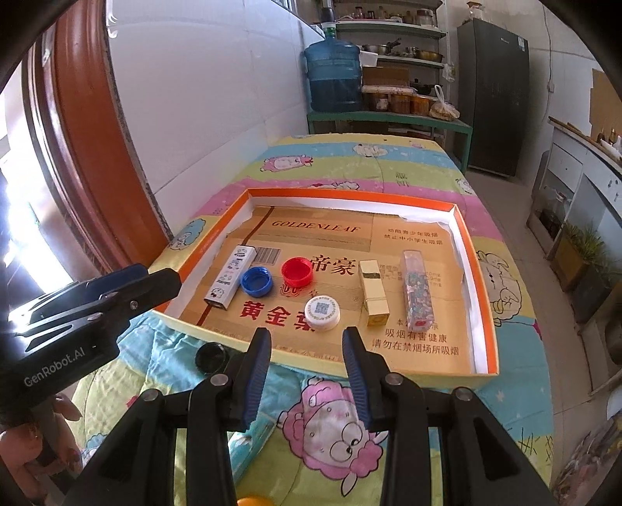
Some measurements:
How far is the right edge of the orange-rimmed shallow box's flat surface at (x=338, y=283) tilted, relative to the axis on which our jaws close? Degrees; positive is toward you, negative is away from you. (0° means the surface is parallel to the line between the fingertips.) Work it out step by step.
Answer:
Normal (right, down, forward): (-0.09, -0.73, -0.68)
Line between the fingertips: (1.00, 0.00, 0.01)
Result: 6
